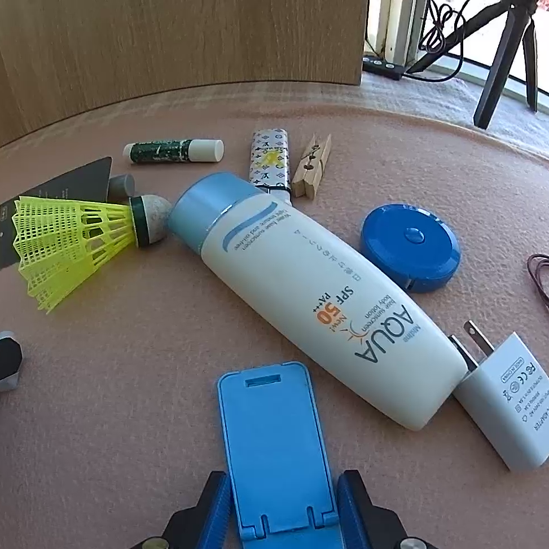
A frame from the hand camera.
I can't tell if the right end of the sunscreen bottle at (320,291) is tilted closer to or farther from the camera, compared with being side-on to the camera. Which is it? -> closer to the camera
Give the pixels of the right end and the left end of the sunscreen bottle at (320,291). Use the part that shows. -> (440,410) and (189,185)
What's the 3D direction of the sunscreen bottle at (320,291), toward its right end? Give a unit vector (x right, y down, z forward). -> (0.68, 0.61, -0.40)
